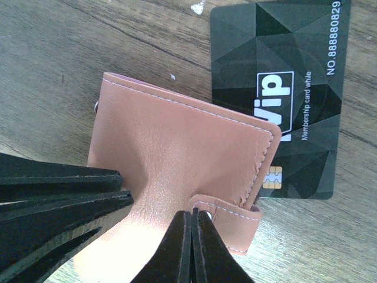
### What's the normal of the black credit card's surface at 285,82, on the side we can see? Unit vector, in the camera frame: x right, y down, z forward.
(-0.18, 0.22, -0.96)

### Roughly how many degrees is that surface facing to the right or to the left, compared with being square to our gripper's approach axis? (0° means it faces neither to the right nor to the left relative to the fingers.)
Left by 10 degrees

